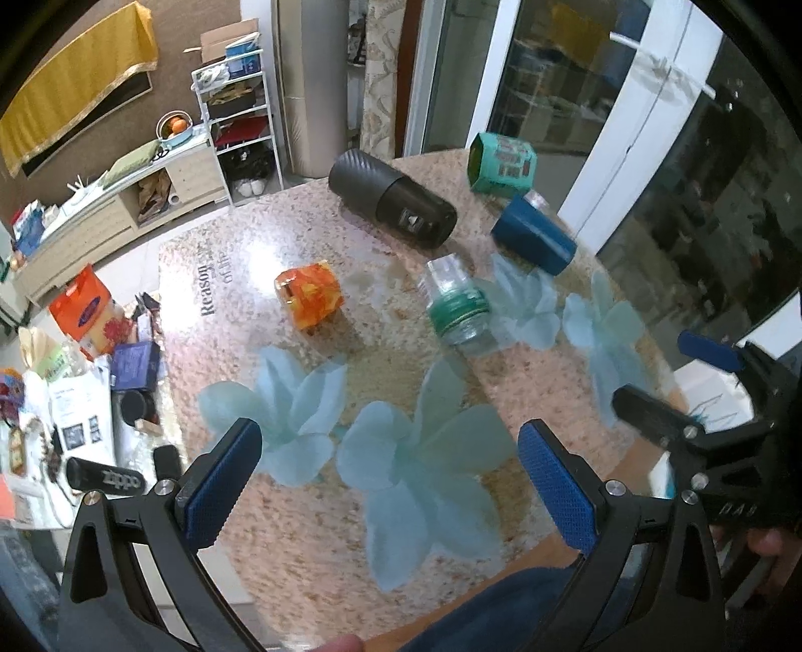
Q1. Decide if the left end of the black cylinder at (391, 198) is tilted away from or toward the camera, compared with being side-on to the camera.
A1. Away from the camera.

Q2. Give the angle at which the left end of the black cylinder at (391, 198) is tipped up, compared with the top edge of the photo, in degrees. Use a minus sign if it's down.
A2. 32

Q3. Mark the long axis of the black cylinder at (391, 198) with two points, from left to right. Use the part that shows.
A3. (333, 164) and (448, 236)

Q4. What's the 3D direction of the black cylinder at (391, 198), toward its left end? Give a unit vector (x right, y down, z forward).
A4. [-0.78, -0.62, 0.13]

